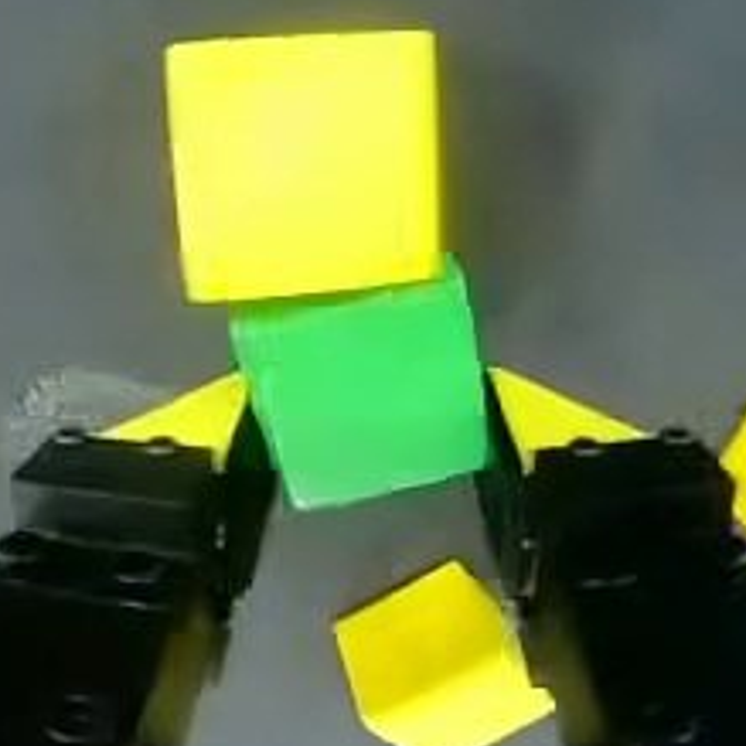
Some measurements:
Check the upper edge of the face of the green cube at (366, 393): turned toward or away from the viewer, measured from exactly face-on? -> Toward the viewer
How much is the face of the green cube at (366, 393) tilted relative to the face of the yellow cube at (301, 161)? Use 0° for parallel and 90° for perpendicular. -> 9 degrees
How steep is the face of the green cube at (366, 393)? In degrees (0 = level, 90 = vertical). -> 10 degrees
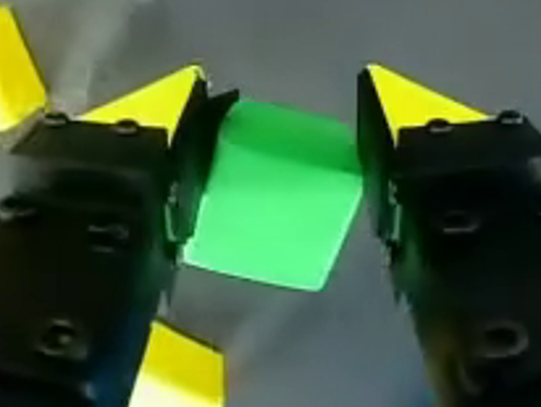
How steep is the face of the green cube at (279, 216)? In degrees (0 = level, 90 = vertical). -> 3 degrees
